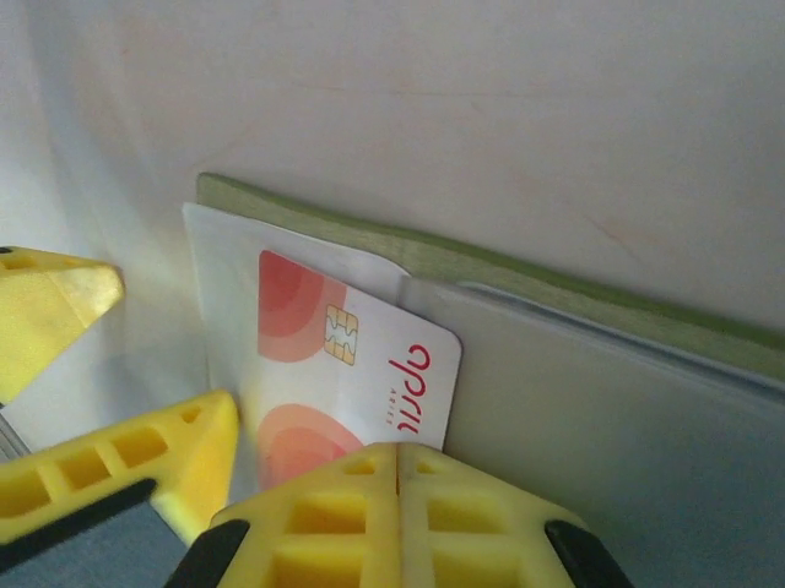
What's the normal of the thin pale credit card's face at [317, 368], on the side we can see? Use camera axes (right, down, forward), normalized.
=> [-0.65, 0.15, -0.74]
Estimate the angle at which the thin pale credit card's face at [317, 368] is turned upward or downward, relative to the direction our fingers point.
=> Up by 15 deg.
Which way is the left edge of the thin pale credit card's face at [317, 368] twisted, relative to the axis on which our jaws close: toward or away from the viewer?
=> Away.
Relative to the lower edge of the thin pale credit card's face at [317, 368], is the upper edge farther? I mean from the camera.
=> No.
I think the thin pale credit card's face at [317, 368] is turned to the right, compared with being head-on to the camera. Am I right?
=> No.
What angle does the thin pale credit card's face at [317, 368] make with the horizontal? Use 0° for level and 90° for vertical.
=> 5 deg.
